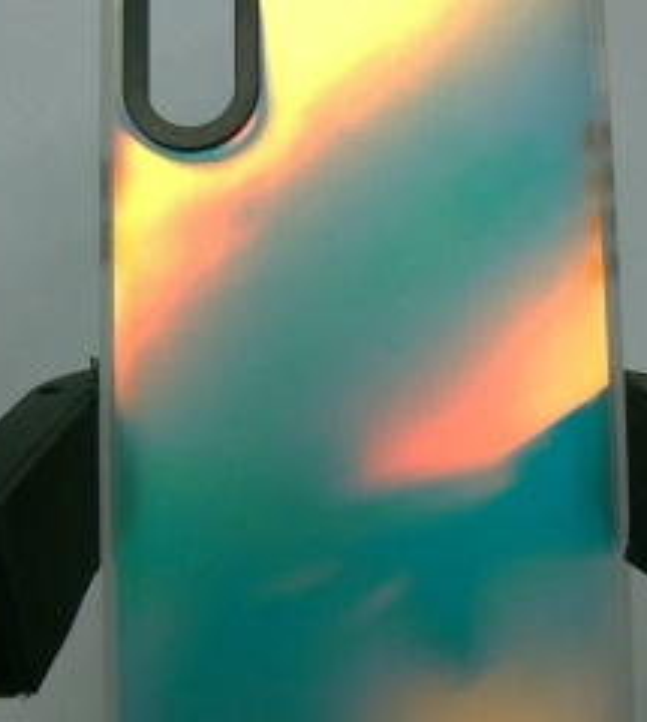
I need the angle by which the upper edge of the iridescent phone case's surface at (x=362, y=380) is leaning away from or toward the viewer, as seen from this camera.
2 degrees toward
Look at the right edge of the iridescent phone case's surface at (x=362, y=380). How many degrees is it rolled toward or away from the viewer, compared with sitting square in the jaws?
4 degrees away
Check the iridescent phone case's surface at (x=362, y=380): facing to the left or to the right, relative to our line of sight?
right
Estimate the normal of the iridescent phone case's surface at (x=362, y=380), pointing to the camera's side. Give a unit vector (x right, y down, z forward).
(0.09, 0.00, -1.00)
